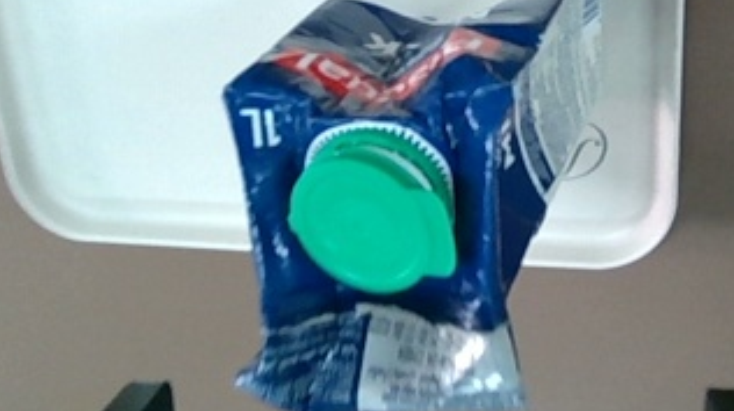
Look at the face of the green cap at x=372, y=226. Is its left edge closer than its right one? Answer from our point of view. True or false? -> false
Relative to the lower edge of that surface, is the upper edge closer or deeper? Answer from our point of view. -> closer
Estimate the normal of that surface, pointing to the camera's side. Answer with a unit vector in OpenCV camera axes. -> x=-0.30, y=0.43, z=-0.85
